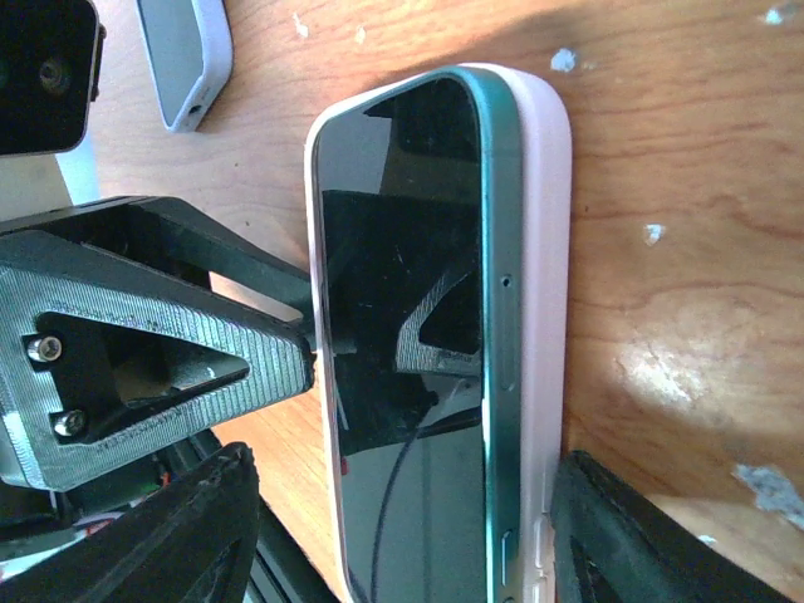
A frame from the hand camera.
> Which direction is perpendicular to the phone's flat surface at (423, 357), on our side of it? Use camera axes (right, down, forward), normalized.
(-0.79, 0.17, -0.58)
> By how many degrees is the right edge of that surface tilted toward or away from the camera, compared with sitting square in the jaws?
toward by 52 degrees
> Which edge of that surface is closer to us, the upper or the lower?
upper
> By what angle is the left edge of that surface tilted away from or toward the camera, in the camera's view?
away by 52 degrees
